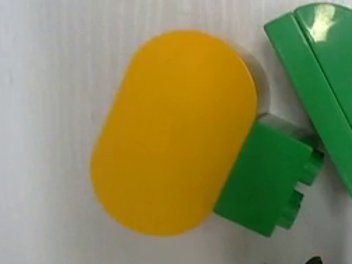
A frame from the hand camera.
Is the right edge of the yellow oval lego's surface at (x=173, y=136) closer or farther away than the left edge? closer
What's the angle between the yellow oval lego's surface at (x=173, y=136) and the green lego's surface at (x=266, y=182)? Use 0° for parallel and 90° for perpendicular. 2°
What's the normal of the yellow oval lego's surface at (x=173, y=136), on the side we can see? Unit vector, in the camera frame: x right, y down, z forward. x=-0.27, y=0.09, z=-0.96
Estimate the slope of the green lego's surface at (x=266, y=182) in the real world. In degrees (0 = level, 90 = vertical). 2°
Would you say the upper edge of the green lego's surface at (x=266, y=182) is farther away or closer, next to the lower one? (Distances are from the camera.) closer
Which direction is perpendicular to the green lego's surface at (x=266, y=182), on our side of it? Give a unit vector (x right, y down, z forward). x=-0.25, y=0.12, z=-0.96
